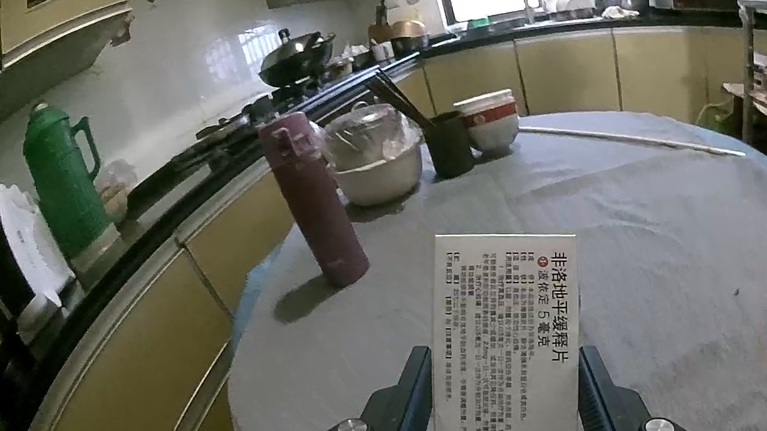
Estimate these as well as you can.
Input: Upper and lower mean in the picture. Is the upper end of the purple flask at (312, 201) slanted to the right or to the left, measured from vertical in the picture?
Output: left
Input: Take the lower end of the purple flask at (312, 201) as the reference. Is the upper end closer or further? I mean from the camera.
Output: closer
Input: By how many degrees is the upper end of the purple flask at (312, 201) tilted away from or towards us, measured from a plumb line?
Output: towards by 1°
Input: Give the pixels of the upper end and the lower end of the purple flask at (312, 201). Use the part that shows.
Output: (277, 118) and (353, 282)
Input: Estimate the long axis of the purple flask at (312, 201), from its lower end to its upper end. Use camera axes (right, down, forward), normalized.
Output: [-0.35, -0.83, -0.43]
